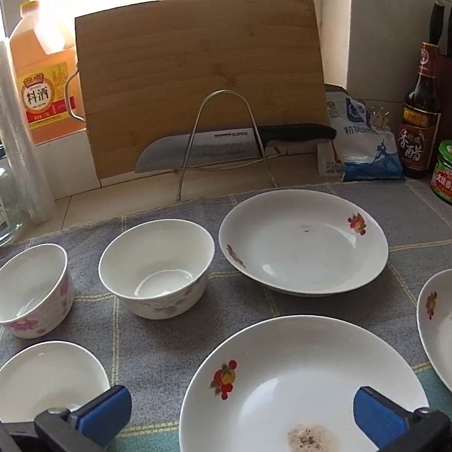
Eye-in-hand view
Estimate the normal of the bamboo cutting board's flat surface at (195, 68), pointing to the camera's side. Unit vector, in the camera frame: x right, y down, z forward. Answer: [0.23, 0.25, -0.94]
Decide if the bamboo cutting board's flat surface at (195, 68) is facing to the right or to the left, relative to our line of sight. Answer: Right.
